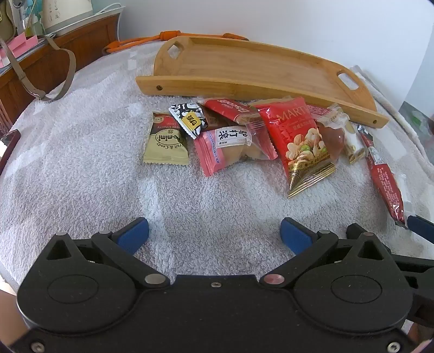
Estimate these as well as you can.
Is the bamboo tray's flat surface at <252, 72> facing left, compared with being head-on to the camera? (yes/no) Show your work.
Normal (right, down, forward): x=0.08, y=-0.62, z=-0.78
Result: no
